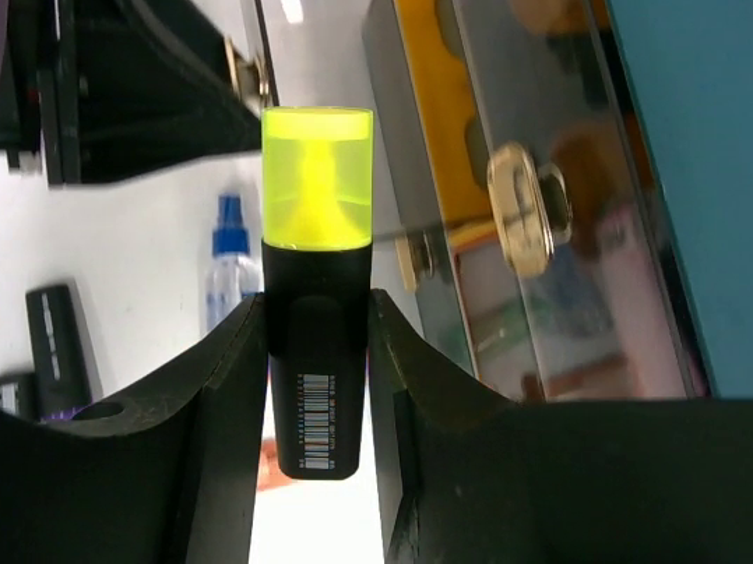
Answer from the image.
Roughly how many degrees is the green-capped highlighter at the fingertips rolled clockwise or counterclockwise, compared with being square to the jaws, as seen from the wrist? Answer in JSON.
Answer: {"direction": "CW", "degrees": 3}
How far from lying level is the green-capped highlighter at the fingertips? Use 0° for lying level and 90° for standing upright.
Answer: 29 deg
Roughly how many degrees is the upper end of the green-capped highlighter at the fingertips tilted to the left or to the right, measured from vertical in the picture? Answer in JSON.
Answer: {"direction": "right", "degrees": 1}
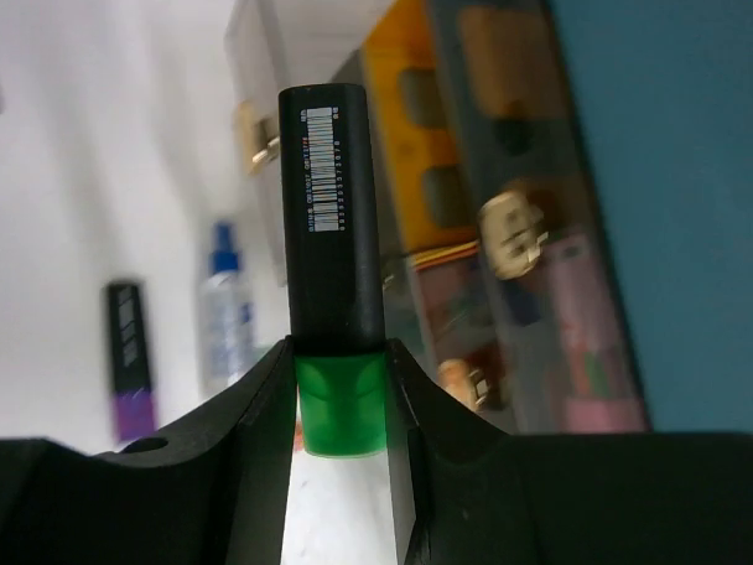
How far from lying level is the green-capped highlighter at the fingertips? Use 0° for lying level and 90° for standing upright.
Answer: 9 deg
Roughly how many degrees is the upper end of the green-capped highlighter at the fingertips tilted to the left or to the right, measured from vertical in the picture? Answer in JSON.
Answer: {"direction": "left", "degrees": 5}
